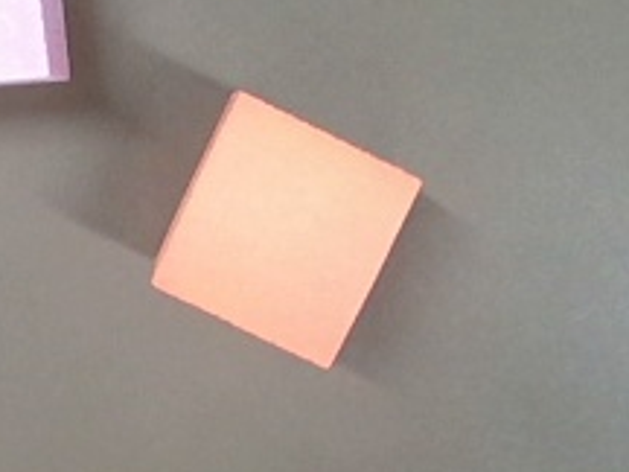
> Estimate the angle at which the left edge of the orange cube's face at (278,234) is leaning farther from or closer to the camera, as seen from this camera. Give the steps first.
Normal (right, down, forward): x=0.09, y=0.12, z=-0.99
Result: 3° closer.
